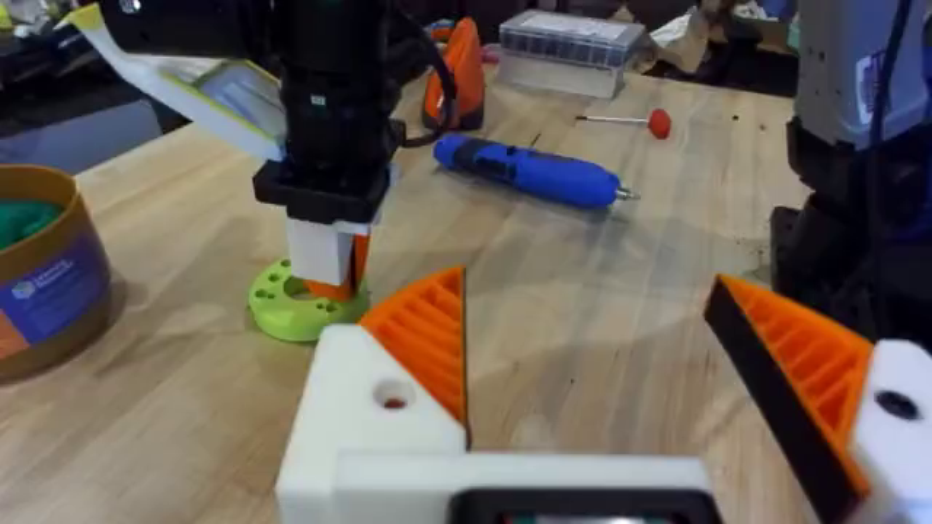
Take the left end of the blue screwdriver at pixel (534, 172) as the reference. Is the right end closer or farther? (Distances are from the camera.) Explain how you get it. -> Ends: right (638, 198); left (434, 146)
Axis, left to right (right, down, forward): x=0.87, y=0.30, z=-0.38
Result: Closer
